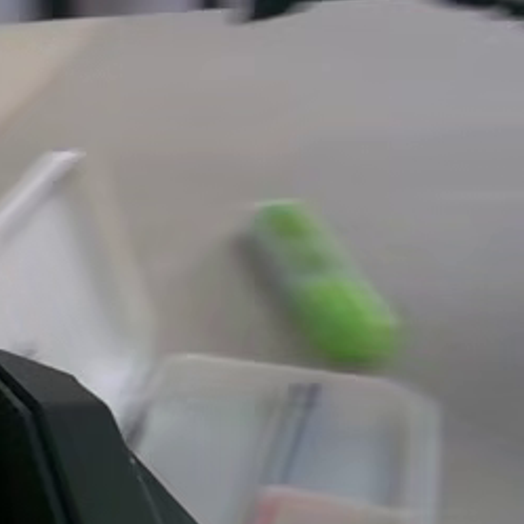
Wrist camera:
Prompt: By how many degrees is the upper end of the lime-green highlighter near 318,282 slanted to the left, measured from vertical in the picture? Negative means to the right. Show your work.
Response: Ends: upper 261,204; lower 379,364
Result: 36

